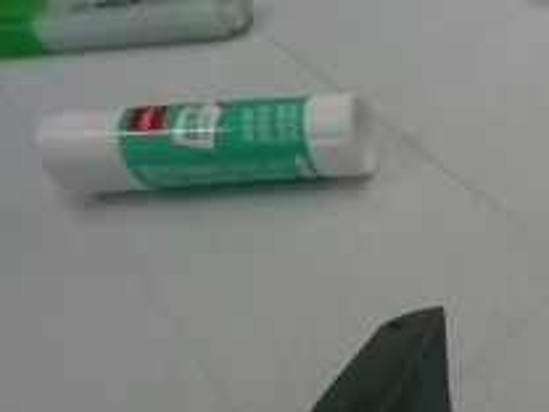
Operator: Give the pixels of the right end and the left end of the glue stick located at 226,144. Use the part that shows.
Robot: 374,134 and 39,155
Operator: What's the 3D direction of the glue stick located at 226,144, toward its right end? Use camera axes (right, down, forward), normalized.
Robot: x=0.90, y=-0.10, z=-0.43
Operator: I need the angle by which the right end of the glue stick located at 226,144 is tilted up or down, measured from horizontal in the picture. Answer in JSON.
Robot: {"direction": "up", "degrees": 4}
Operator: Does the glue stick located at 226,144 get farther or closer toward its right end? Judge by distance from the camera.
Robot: Closer
